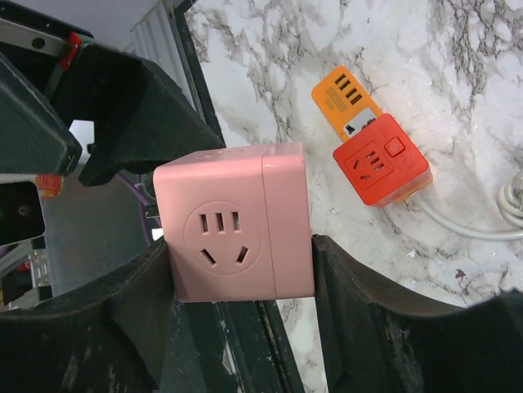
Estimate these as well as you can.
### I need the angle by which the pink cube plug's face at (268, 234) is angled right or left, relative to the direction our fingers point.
8 degrees left.

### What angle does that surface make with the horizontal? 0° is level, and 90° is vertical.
30 degrees.

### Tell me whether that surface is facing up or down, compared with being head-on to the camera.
Down.

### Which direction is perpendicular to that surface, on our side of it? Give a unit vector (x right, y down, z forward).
x=-0.13, y=0.24, z=-0.96

